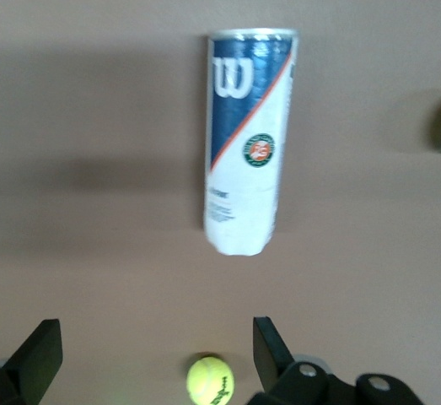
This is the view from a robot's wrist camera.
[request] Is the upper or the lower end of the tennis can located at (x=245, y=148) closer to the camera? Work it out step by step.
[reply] Ends: upper (x=254, y=29); lower (x=235, y=255)
Axis, lower to upper (right, down, forward): [0.05, -0.89, -0.45]
Result: upper
